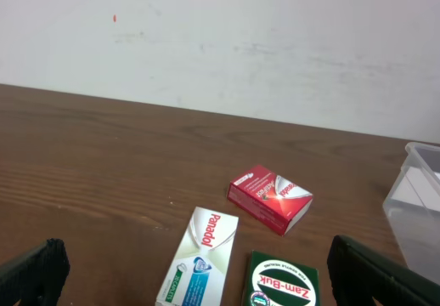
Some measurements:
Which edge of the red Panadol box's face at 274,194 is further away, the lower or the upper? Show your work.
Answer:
Normal (right, down, forward): x=0.15, y=-0.83, z=-0.54
Result: the upper edge
